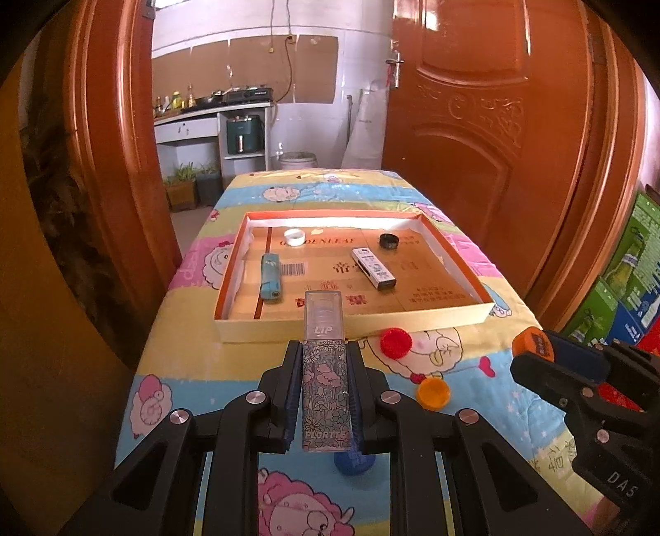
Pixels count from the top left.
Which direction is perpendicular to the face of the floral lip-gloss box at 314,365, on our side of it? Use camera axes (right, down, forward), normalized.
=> [0.04, -0.69, -0.72]
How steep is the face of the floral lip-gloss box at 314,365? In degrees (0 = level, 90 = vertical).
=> 9°
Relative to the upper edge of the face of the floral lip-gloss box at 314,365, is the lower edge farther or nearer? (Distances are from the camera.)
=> nearer
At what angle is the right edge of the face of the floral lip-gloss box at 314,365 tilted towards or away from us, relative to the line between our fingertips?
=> 1° away
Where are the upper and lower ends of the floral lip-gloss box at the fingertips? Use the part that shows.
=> 324,291 and 325,451
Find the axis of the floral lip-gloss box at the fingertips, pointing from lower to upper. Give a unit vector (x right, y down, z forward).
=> [-0.01, -0.73, 0.68]
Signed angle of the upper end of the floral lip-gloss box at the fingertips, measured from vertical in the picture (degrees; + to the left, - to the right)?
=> 0
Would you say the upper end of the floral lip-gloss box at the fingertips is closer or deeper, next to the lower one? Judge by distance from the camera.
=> deeper
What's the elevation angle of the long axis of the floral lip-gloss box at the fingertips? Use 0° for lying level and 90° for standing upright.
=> 10°
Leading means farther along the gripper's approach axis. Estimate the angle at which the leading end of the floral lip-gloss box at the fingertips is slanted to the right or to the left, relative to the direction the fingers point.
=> 0°
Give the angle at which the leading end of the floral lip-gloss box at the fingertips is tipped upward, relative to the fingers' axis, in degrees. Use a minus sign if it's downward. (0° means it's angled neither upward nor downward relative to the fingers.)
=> 35
